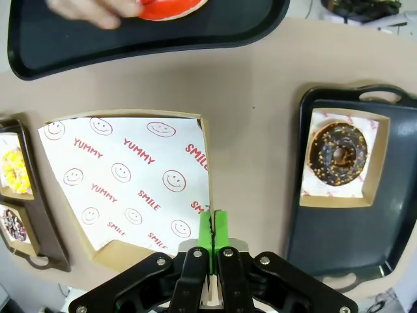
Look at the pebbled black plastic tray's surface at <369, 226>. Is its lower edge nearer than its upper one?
No

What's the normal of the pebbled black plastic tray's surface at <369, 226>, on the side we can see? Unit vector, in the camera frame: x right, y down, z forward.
[-0.09, 0.32, -0.94]

